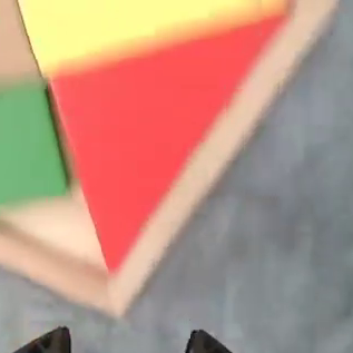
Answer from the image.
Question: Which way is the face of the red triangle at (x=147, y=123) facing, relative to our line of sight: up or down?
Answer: Down.

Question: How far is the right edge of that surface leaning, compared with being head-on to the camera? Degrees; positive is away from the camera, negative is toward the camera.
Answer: 4

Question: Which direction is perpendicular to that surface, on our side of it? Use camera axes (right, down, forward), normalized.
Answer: x=0.13, y=0.26, z=-0.96

